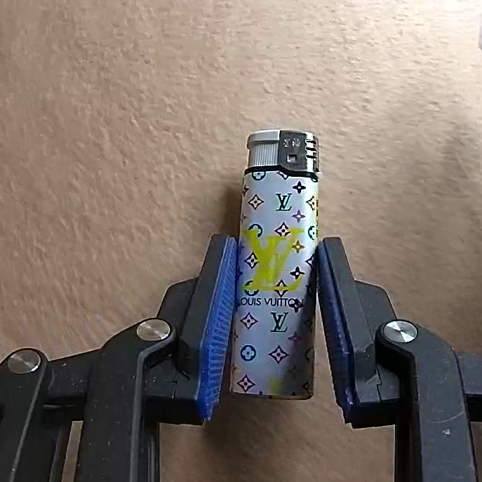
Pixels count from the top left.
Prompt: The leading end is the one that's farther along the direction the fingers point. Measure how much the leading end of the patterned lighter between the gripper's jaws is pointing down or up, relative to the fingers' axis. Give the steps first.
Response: Ends: upper (280, 130); lower (271, 398)
Axis, lower to upper (right, down, forward): [0.06, -0.97, 0.22]
Fingers: [0.07, -0.49, 0.87]
Result: up by 47°

